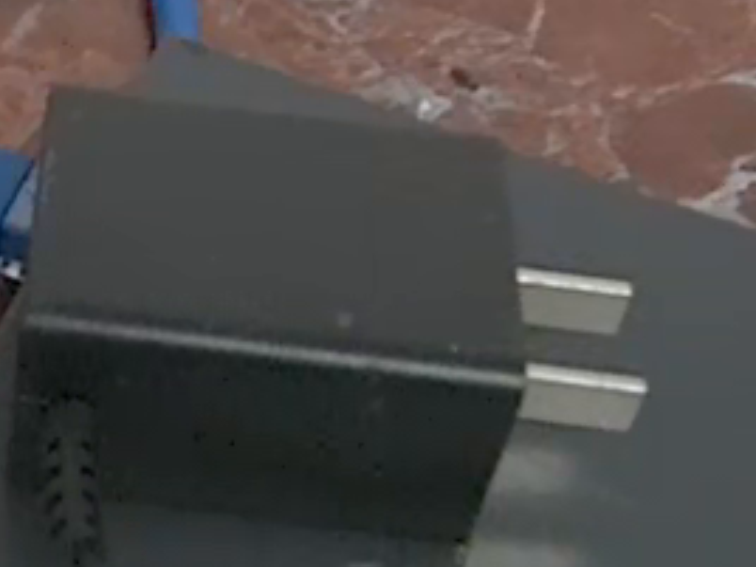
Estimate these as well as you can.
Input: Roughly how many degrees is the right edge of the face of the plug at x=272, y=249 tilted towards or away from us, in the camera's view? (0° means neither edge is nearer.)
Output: 13° away from us
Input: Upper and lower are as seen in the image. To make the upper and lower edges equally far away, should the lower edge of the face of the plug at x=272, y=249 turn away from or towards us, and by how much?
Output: turn it 43° away from us
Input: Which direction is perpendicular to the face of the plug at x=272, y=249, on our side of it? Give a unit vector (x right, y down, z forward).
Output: [0.21, -0.66, -0.72]
